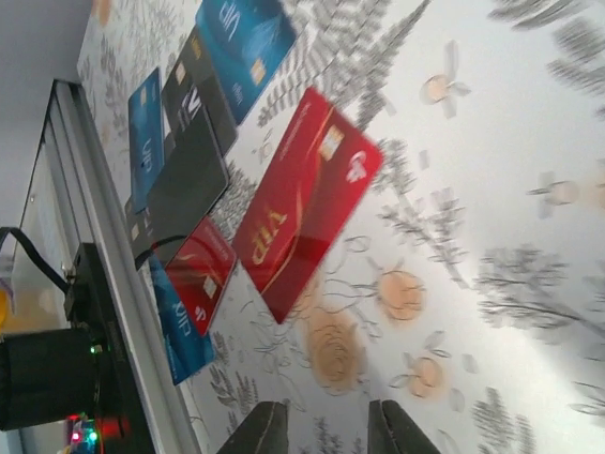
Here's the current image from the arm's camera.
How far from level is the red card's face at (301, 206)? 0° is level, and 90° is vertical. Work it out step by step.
Normal (right, down, forward): [-0.76, -0.05, -0.65]
Up: [-0.76, -0.06, -0.65]
Result: 0°

